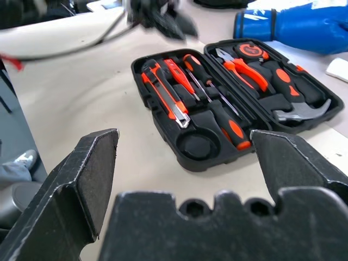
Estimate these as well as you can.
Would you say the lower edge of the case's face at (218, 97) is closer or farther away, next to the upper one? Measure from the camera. Closer.
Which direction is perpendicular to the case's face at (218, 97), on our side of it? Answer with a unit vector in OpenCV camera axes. (0.01, -0.62, -0.78)
